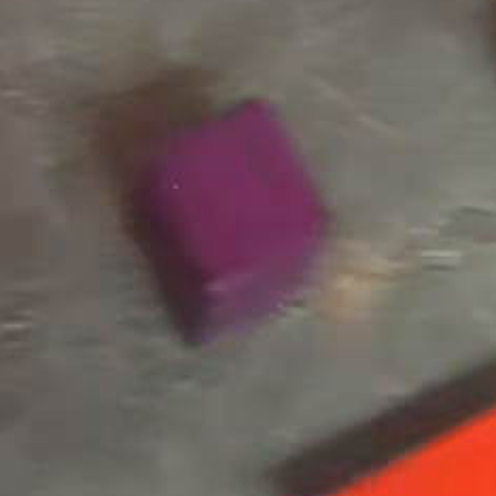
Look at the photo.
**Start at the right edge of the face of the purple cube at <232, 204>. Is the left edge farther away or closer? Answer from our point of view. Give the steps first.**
Normal (right, down, forward): [0.17, -0.36, -0.92]
Result: Closer.

